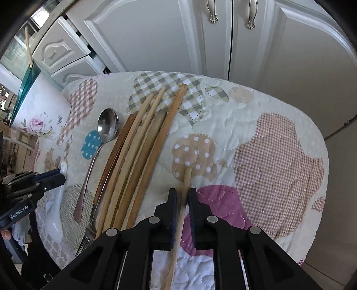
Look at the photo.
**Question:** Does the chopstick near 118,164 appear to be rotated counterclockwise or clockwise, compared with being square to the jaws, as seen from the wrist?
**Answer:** Clockwise.

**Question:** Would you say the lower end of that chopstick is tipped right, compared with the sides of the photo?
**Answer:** No.

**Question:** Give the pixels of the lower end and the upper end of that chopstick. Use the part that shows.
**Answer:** 97,238 and 151,93

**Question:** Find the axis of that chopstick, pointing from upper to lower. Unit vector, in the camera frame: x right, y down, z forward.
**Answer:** (-0.33, 0.91, -0.27)

